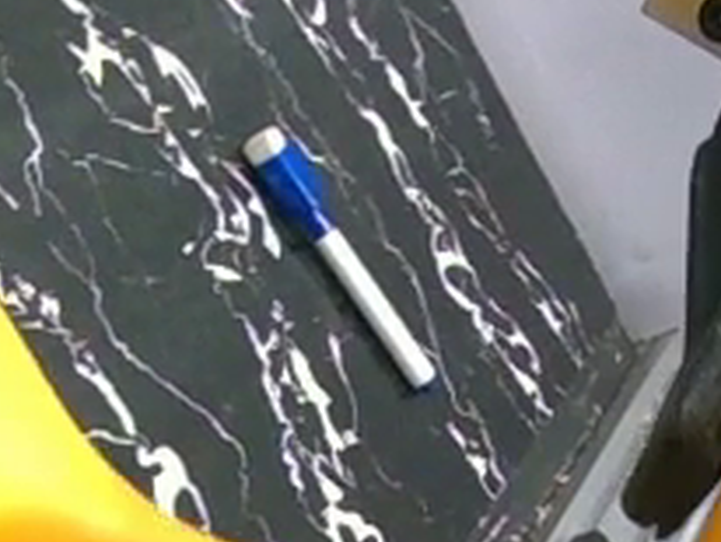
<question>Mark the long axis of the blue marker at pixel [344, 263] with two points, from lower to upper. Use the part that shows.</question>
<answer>[428, 387] and [256, 134]</answer>
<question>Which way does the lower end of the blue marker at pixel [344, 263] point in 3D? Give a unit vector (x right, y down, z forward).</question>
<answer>x=0.55, y=0.79, z=0.28</answer>
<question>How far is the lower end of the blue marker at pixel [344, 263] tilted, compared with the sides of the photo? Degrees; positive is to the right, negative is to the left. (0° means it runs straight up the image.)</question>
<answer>34</answer>
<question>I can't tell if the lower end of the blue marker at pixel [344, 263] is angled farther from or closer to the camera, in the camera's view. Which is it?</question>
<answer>Farther from the camera</answer>
